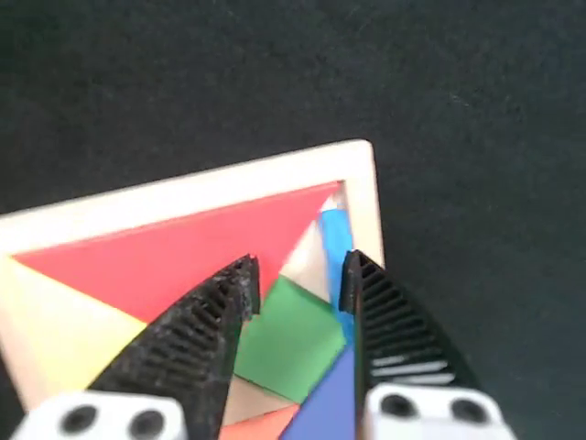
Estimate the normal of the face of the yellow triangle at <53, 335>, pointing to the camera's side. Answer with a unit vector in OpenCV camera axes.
(0.24, 0.26, -0.94)
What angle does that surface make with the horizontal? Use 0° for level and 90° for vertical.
1°
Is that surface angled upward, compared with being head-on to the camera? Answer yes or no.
no
